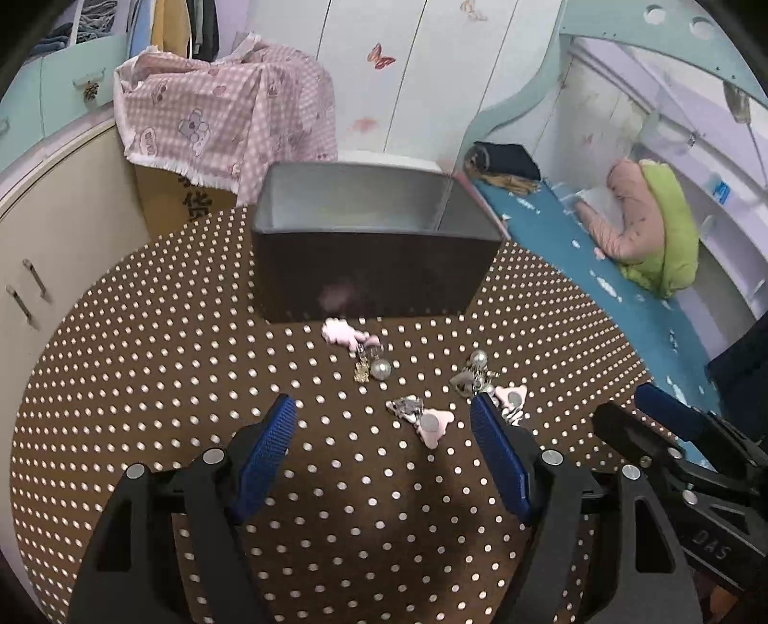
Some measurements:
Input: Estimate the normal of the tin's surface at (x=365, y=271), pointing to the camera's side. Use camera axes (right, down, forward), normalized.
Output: (0.20, 0.75, -0.63)
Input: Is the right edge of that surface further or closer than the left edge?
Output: further
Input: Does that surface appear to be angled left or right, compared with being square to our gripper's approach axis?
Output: right
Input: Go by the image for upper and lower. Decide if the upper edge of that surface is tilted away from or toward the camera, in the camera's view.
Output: toward
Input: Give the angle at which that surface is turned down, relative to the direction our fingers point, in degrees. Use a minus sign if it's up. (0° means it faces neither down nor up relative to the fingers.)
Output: 37
